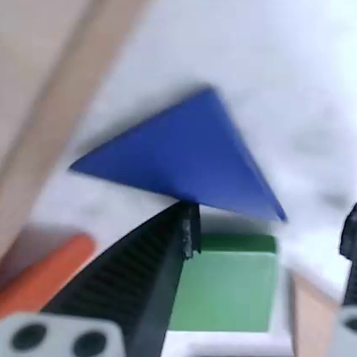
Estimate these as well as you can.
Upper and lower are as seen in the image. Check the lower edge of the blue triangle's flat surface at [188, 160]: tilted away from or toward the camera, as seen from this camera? Away from the camera
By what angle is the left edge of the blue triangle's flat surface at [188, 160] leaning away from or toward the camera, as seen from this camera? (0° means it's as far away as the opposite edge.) 5 degrees away from the camera
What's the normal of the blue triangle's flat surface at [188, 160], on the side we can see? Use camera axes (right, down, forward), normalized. x=-0.10, y=0.47, z=-0.88
